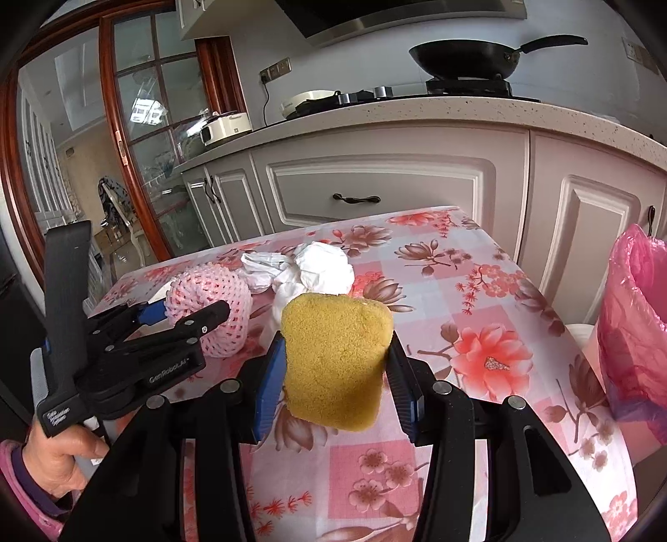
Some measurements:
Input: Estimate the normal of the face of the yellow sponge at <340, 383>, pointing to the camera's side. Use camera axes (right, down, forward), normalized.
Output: [-0.18, 0.20, -0.96]
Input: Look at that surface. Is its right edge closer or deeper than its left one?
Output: Closer
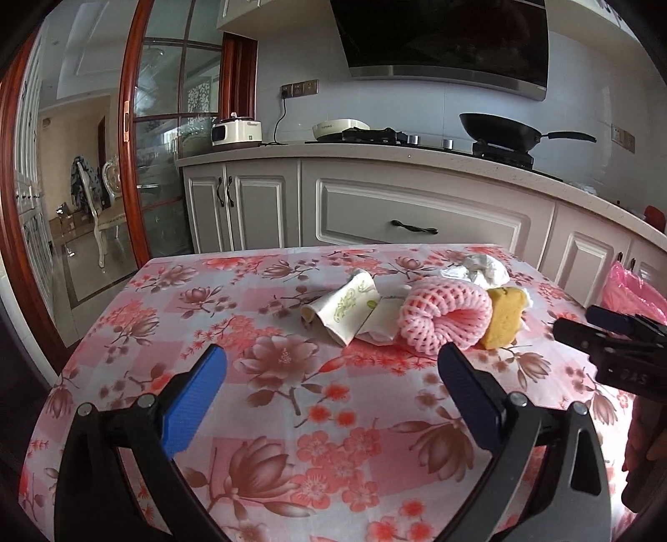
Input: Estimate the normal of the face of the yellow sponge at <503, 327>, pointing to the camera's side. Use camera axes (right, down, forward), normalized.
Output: [0.04, 0.39, -0.92]
